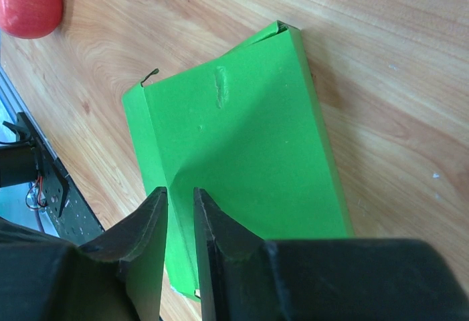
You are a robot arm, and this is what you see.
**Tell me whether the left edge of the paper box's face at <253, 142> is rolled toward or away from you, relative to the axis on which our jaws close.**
Away

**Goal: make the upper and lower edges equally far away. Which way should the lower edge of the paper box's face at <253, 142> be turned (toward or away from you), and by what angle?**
0 degrees

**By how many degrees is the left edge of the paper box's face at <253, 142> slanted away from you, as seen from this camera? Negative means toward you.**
8

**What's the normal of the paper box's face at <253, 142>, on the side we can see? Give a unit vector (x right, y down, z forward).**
x=-0.21, y=0.06, z=-0.98

